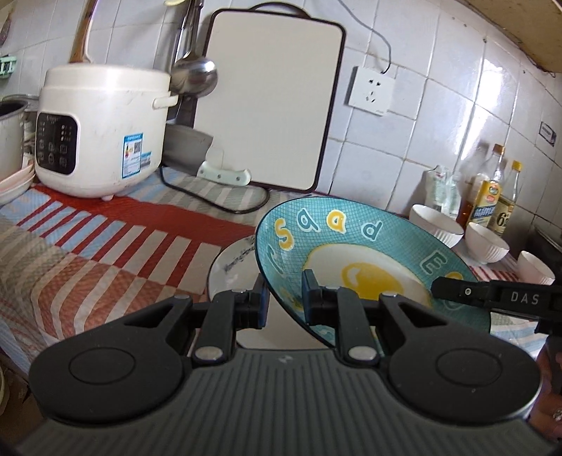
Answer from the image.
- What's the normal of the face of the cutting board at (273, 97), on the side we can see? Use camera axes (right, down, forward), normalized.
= (-0.02, 0.38, -0.93)
